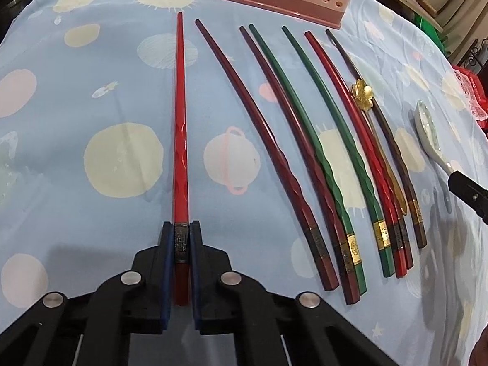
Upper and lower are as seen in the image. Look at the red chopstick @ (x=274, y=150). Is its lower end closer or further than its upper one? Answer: Closer.
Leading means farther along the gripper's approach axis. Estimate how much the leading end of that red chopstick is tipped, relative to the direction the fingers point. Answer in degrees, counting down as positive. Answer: -48
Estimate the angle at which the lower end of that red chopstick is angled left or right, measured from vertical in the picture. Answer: Right by 27°.
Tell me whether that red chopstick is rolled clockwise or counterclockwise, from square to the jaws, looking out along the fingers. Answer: Counterclockwise.
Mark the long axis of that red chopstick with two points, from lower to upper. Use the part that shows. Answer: (x=332, y=290) and (x=196, y=20)
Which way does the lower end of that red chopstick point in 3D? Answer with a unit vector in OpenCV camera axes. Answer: [0.38, 0.88, -0.27]
